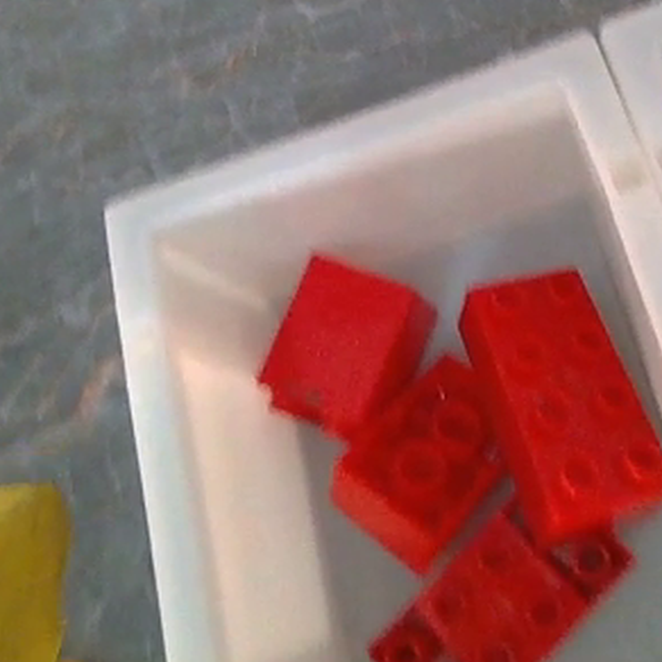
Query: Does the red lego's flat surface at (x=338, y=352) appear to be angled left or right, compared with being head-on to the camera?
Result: left
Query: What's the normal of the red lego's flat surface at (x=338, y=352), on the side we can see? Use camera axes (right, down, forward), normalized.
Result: x=-0.33, y=-0.14, z=-0.93
